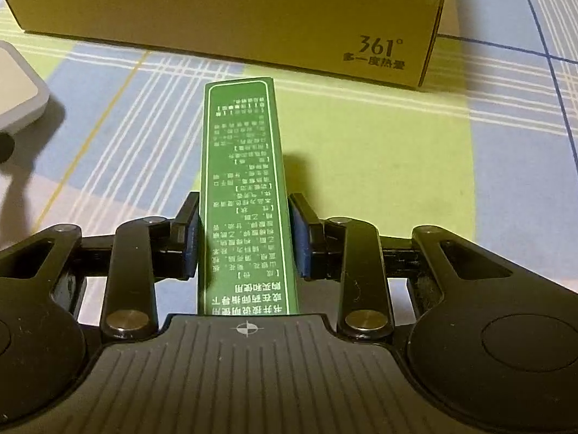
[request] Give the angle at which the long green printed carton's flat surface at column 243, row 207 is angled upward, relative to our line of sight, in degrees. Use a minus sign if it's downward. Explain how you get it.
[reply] Normal (right, down, forward): (-0.04, -0.49, -0.87)
Result: 31
